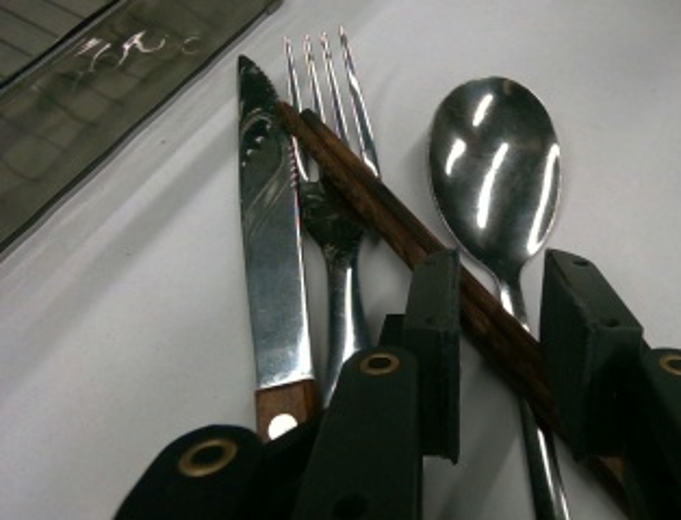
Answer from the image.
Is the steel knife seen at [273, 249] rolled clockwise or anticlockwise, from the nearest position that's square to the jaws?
Anticlockwise.
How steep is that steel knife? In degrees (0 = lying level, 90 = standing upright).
1°.
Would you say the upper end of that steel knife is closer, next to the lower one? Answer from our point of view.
No.
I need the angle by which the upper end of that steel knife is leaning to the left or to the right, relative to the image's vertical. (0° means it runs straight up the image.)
To the left by 5°.
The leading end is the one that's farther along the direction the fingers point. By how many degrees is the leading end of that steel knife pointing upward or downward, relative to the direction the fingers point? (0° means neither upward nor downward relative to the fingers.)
Upward by 46°.
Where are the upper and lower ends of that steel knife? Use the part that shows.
[256, 58] and [291, 434]
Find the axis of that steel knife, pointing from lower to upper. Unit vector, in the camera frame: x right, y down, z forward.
x=-0.14, y=-0.87, z=0.47
